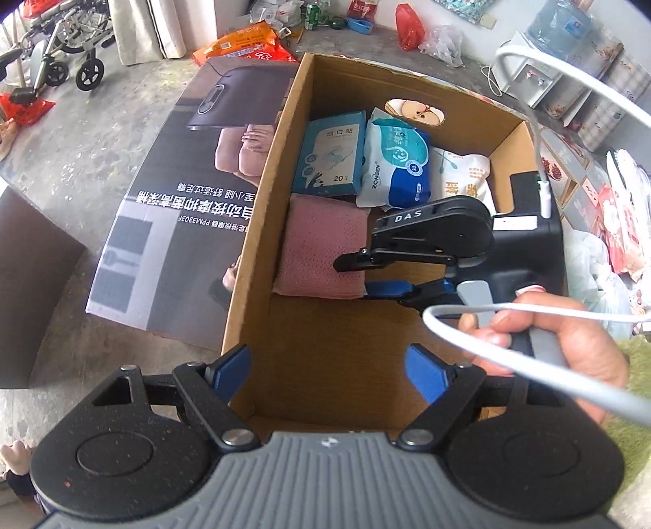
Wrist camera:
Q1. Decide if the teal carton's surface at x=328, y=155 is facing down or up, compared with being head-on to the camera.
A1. up

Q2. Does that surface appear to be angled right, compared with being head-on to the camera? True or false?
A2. false

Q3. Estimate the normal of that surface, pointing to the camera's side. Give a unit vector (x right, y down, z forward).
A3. [-0.33, -0.35, -0.88]

